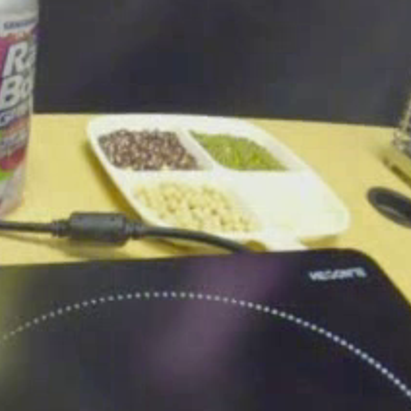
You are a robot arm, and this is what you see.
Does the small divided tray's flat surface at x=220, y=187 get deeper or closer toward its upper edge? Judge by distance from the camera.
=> deeper
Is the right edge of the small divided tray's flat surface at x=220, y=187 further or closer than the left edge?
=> further
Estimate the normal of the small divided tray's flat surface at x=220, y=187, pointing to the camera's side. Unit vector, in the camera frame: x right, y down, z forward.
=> [0.22, -0.83, -0.51]
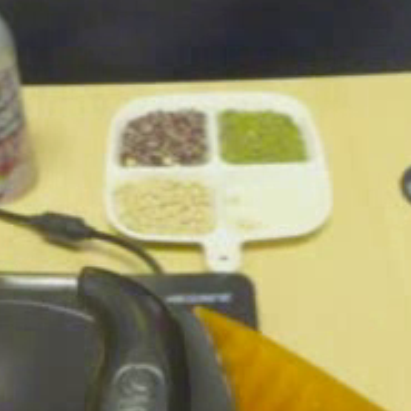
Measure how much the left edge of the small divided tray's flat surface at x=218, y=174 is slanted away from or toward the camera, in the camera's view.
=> 0°
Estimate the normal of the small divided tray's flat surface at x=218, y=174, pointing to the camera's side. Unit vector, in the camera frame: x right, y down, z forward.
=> [-0.01, -0.66, -0.75]
